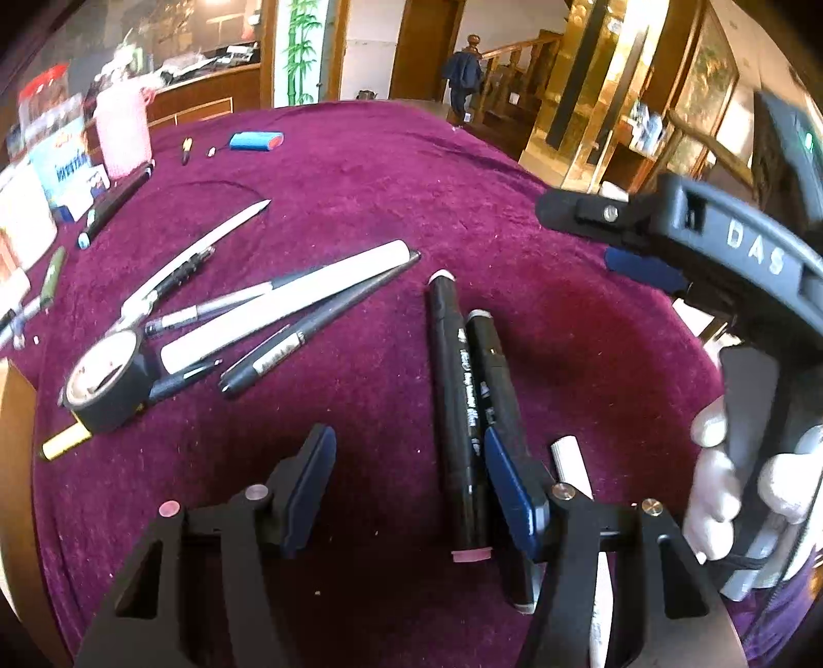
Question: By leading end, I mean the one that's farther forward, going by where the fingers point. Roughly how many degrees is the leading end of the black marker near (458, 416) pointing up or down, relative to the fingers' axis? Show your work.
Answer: Ends: upper (439, 270); lower (470, 561)
Axis, lower to upper (right, down, forward): [-0.03, -0.78, 0.63]
Fingers: [-0.02, -0.23, 0.97]
Result: 38° up

